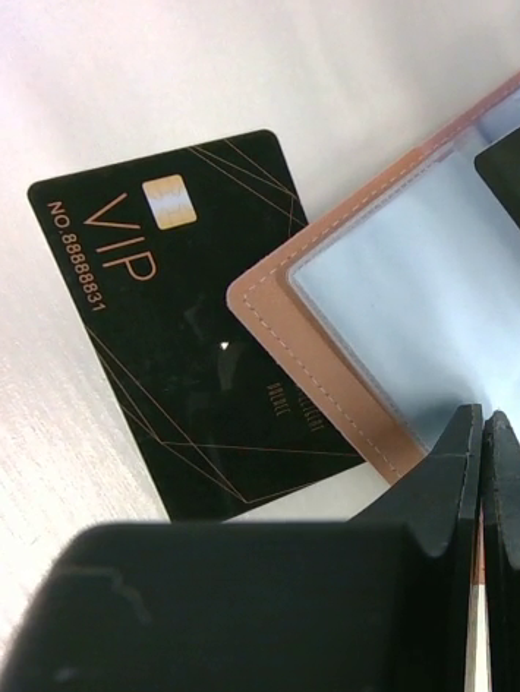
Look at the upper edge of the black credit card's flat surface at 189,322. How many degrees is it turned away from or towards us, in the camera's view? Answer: 0°
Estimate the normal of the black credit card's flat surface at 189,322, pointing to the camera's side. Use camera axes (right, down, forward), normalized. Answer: x=-0.02, y=0.04, z=-1.00
